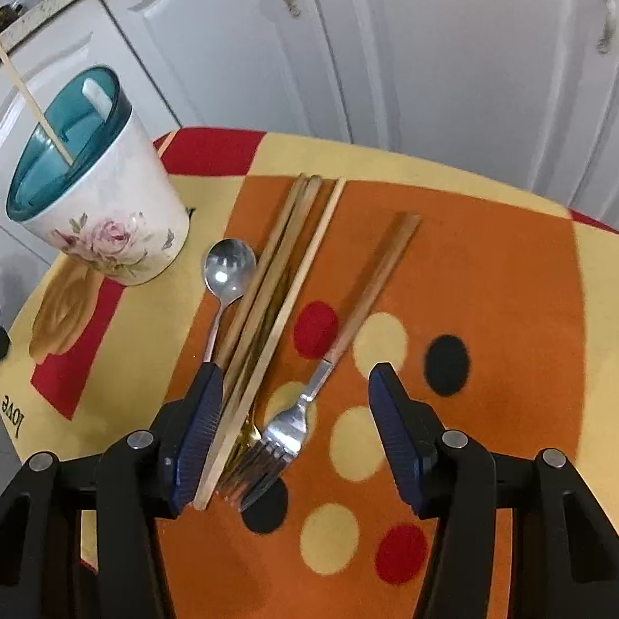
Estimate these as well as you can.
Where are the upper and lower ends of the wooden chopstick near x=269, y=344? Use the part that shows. x=344, y=178 and x=194, y=508
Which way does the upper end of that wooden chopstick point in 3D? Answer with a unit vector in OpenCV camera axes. [0.38, -0.88, 0.30]
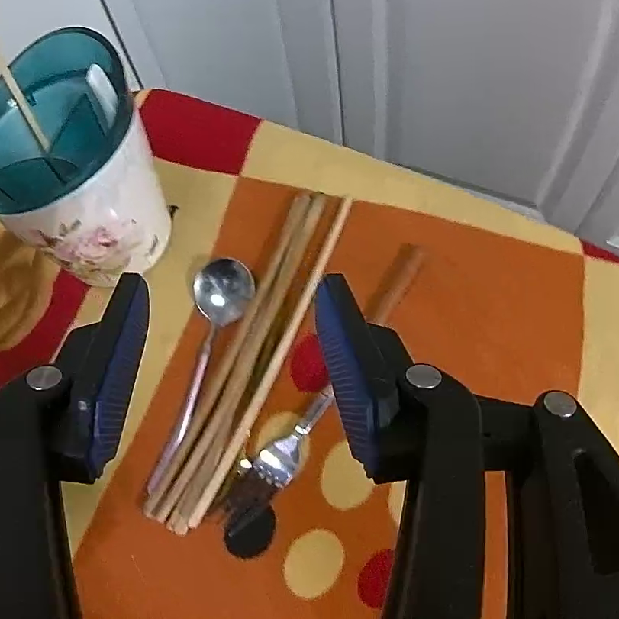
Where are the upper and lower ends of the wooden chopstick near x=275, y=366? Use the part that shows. x=349, y=196 and x=189, y=527
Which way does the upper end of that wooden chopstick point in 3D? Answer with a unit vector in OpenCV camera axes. [0.37, -0.86, 0.36]
